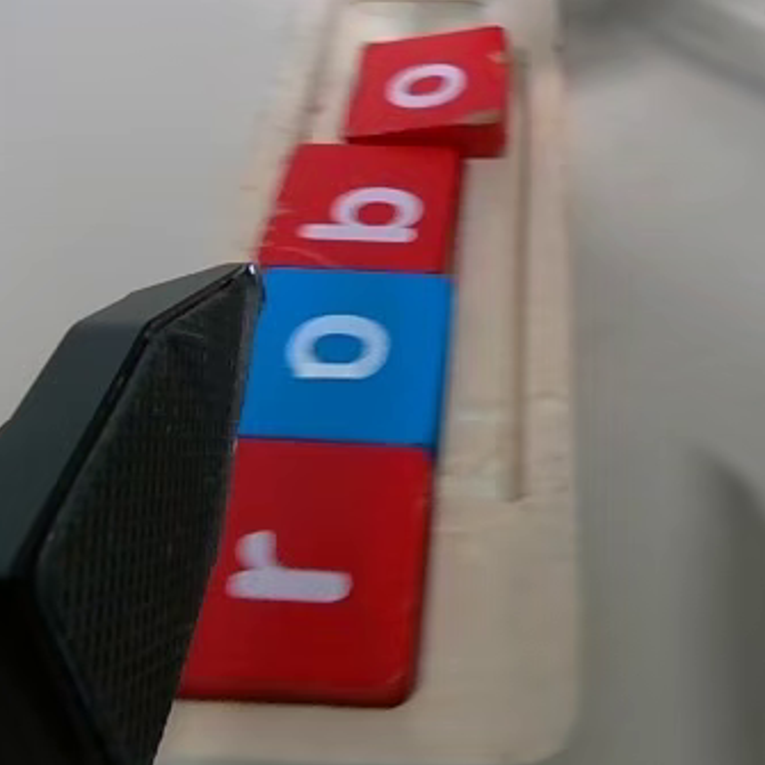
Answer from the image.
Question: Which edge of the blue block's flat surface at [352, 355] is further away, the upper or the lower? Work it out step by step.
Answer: Normal (right, down, forward): [-0.06, -0.60, -0.80]
Result: Upper.

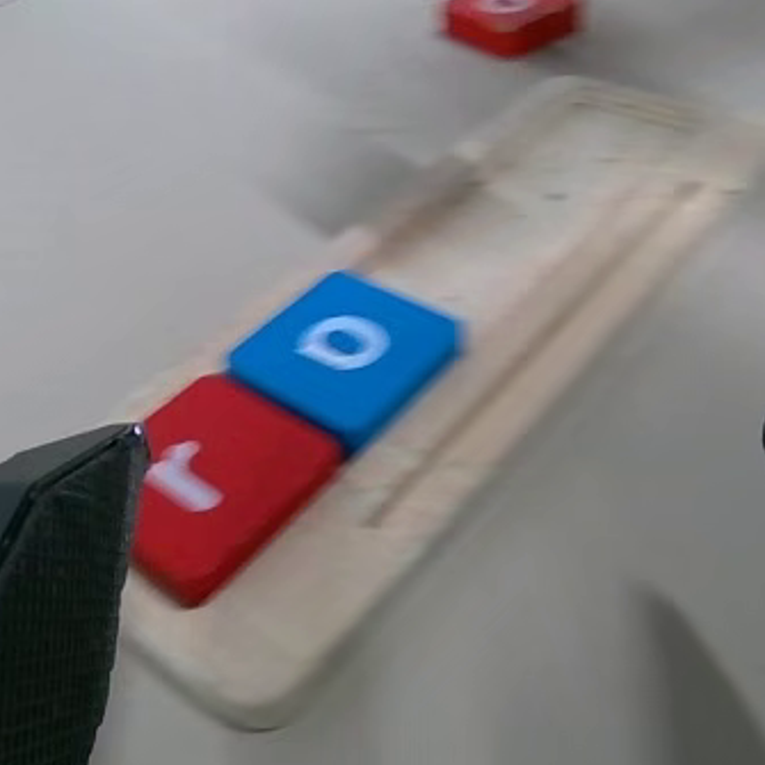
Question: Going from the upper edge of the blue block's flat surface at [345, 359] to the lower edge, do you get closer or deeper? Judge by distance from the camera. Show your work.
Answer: Normal (right, down, forward): [-0.08, -0.72, -0.69]
Result: Closer.

